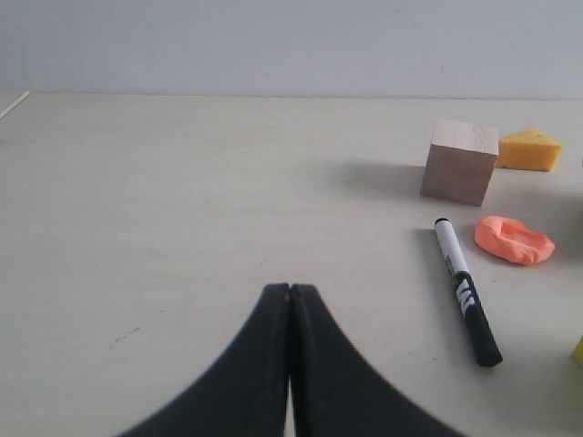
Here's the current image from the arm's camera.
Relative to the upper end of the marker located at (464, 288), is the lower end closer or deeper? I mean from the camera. closer
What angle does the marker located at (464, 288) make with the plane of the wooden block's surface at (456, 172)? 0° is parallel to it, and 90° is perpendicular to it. 74 degrees
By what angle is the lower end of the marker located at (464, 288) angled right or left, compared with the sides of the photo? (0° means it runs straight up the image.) right by 19 degrees
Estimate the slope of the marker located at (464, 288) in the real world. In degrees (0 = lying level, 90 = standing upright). 0 degrees
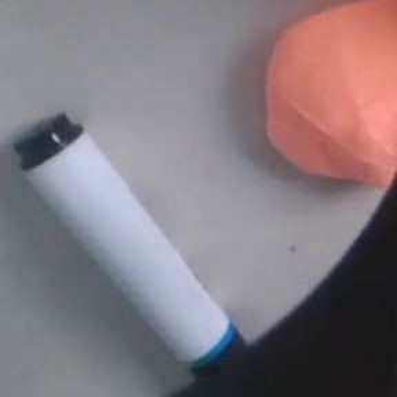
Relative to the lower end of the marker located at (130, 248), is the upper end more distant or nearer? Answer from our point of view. nearer
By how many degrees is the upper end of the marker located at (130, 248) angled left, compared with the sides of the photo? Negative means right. 39
